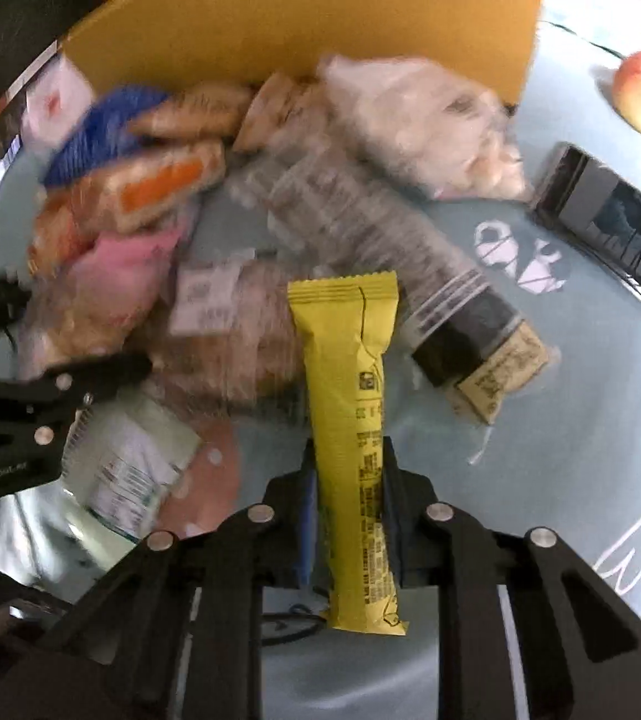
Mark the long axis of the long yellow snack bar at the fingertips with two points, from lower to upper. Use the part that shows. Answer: (365, 638) and (336, 275)
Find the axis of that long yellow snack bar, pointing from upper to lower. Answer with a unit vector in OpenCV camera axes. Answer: x=0.07, y=1.00, z=-0.05
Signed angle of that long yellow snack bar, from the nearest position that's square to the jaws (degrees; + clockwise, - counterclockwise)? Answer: -5
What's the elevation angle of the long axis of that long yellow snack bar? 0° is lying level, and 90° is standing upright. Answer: 9°
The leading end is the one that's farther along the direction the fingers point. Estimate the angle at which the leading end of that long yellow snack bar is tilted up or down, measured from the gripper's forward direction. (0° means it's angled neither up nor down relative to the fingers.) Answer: Up by 73°
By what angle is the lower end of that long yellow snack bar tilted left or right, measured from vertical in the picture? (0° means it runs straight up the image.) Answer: Right by 5°
